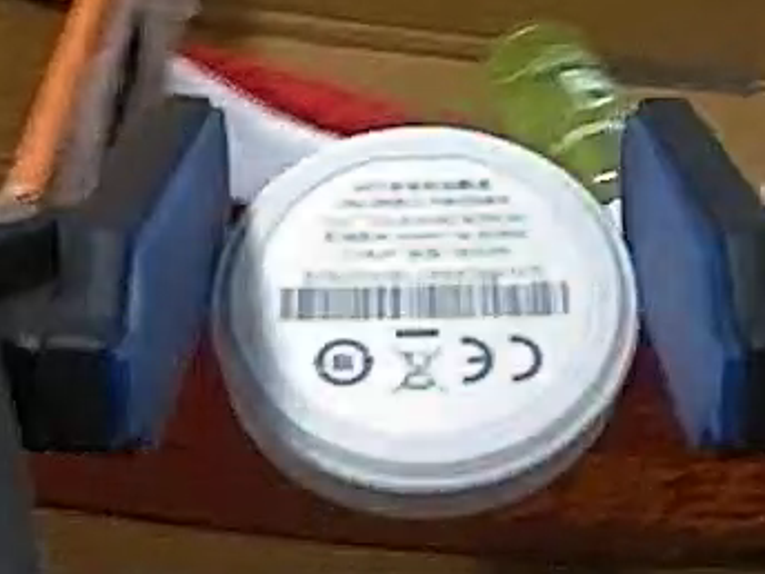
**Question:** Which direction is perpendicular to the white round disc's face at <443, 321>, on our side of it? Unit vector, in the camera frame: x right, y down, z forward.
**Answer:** (0.02, -0.41, -0.91)

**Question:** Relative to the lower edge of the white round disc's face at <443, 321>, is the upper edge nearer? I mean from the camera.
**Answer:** no

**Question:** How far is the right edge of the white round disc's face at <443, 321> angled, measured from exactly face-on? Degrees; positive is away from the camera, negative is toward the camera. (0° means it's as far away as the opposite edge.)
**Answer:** 3

